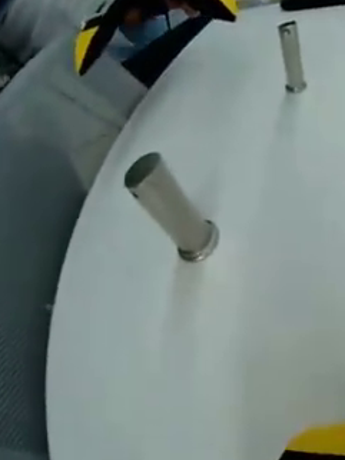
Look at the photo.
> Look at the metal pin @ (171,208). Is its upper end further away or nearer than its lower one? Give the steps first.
Ends: upper (134,162); lower (211,253)
Axis, lower to upper (right, down, forward): [-0.50, -0.48, -0.72]
Result: Nearer.
